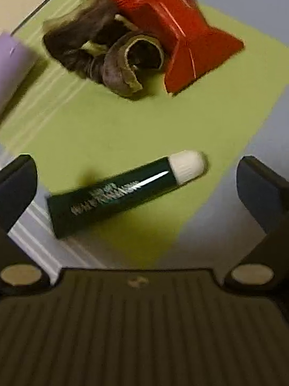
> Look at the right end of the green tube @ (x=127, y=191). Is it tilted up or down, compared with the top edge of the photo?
up
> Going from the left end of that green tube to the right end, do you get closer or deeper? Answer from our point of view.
closer
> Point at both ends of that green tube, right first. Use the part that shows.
(x=205, y=156) and (x=49, y=224)
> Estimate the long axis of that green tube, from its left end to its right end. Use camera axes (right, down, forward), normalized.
x=0.90, y=-0.41, z=-0.15
